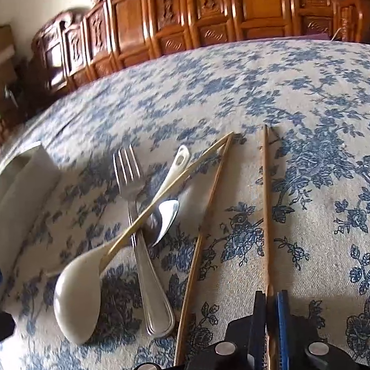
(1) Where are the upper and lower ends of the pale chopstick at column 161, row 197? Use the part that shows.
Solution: column 232, row 132 and column 97, row 270
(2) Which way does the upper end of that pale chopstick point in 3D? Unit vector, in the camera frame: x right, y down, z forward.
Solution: [0.63, -0.62, 0.47]
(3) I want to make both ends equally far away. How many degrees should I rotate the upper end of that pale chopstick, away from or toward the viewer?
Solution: Turn it toward the viewer by 26°.
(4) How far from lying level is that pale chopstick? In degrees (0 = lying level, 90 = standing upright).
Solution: 4°.
